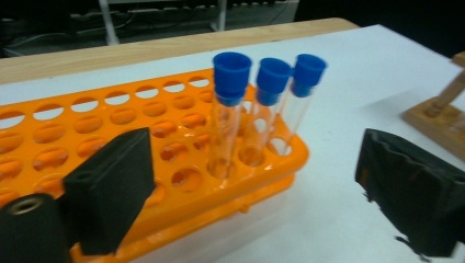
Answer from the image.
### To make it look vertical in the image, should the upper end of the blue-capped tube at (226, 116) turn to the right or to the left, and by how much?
turn it to the left by 8°

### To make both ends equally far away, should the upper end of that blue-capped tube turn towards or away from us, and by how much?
turn it away from us by 48°

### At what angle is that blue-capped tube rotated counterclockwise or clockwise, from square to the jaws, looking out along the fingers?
clockwise by 7°

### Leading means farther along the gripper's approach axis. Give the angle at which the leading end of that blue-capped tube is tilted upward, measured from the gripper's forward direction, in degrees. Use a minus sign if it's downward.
-60

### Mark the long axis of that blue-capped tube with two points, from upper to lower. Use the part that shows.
(234, 52) and (217, 177)

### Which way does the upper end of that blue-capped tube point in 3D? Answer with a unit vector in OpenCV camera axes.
[0.12, -0.66, -0.74]

